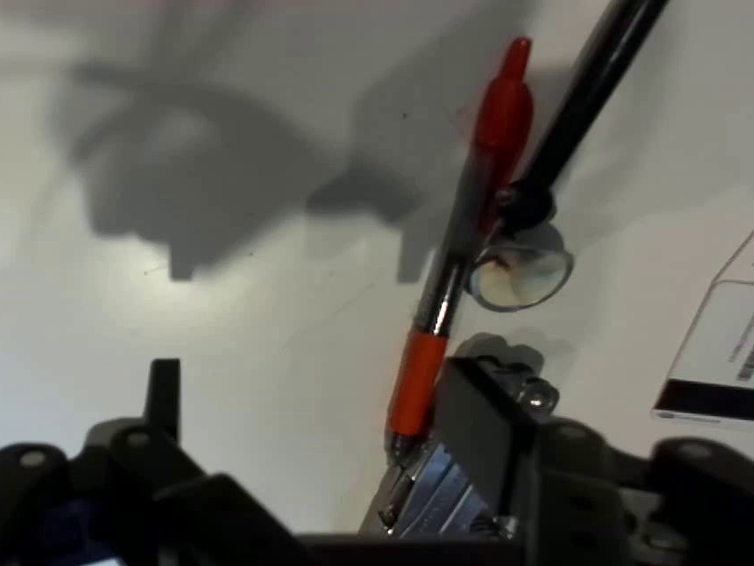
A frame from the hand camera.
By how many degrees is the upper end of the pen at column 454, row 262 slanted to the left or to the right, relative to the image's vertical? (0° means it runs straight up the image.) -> 19 degrees to the right
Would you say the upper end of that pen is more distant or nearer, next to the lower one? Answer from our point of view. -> nearer
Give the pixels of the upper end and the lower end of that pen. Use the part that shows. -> column 530, row 38 and column 387, row 458
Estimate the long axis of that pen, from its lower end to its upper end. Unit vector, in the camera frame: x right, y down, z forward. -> x=0.26, y=-0.93, z=-0.24
